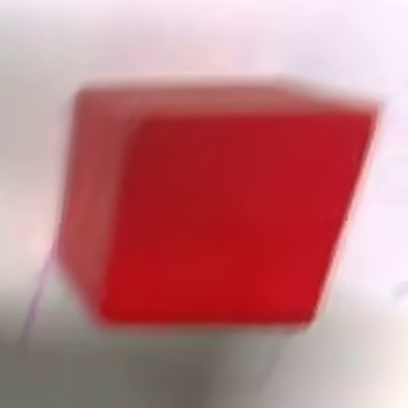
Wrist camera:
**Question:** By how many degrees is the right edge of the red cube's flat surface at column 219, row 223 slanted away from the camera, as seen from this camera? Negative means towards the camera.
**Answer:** 22

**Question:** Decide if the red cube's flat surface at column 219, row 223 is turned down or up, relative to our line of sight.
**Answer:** Down

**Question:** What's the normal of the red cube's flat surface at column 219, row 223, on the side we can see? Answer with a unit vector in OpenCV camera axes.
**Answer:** [0.34, 0.26, -0.90]

